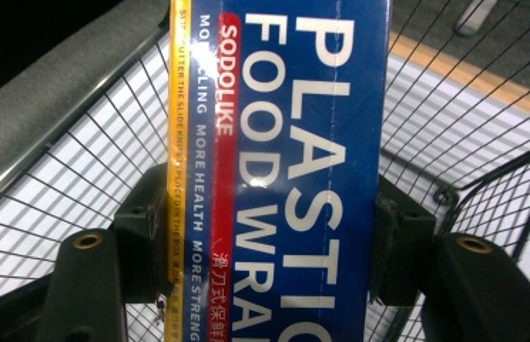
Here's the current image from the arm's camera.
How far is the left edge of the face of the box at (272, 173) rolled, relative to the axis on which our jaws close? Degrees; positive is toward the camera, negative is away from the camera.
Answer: -3
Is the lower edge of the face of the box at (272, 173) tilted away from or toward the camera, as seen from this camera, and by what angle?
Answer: away by 5 degrees
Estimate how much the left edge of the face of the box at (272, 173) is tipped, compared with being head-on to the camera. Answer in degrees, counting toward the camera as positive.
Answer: 5
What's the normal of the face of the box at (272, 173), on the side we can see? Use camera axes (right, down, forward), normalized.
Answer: (0.06, 0.08, -1.00)
